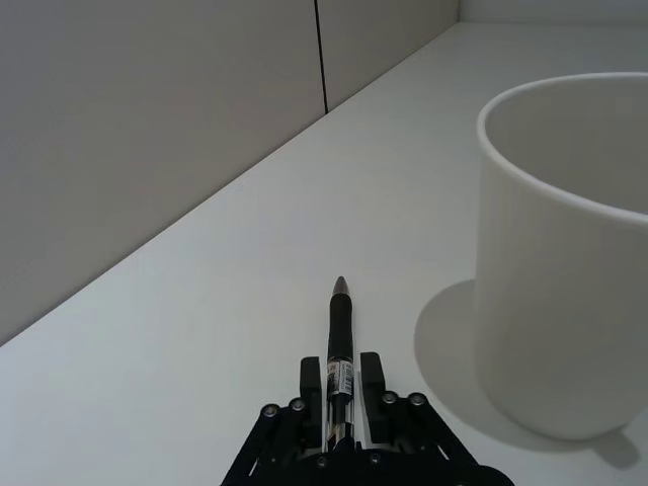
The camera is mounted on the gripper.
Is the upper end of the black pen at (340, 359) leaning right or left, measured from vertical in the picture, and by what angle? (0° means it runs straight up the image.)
0°.
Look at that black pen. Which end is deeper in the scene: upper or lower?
The upper end.
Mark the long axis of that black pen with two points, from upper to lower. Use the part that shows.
(341, 276) and (340, 451)
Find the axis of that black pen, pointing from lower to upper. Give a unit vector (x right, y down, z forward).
(0.04, -0.55, 0.84)
